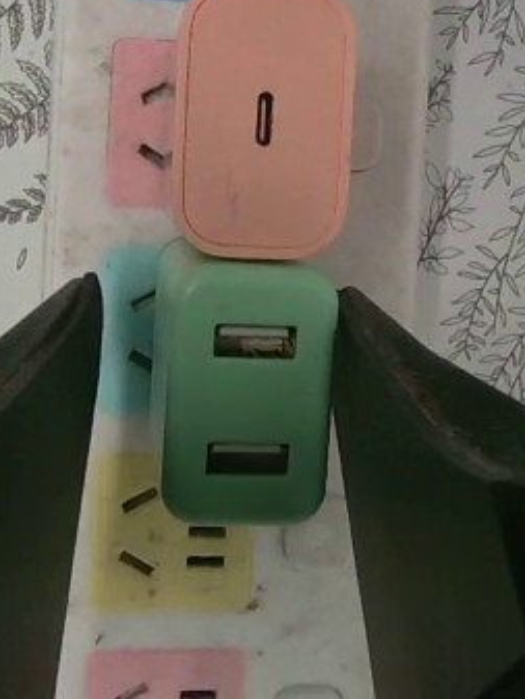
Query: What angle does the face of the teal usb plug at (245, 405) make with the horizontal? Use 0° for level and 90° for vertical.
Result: 1 deg
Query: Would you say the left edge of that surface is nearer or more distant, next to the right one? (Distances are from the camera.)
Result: nearer
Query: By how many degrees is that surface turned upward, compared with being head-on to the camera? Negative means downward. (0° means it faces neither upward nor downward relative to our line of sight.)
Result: -18
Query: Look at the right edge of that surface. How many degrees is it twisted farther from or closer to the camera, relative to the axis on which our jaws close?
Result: farther from the camera by 7 deg
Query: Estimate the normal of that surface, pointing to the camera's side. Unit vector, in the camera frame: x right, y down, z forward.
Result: (0.16, 0.24, -0.96)
